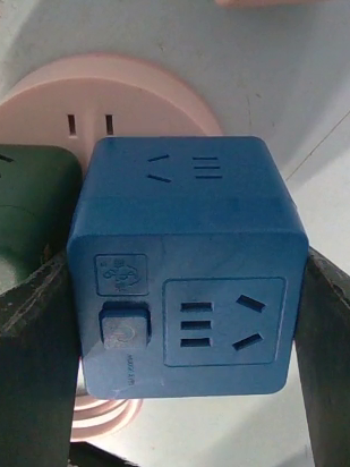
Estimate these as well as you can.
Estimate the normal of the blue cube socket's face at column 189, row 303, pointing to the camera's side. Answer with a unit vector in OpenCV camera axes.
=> [0.03, 0.55, -0.84]
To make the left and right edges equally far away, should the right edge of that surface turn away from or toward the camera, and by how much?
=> turn it toward the camera by 4 degrees
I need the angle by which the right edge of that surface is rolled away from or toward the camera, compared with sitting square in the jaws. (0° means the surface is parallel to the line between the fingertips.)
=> away from the camera by 4 degrees
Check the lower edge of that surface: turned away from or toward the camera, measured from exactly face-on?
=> away from the camera
